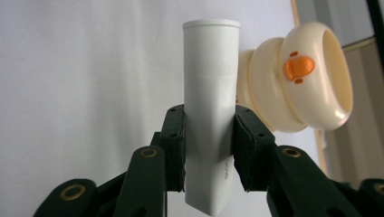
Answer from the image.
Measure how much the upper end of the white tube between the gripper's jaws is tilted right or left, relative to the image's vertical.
0°

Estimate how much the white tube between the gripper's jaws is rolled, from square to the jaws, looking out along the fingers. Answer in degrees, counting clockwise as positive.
-1

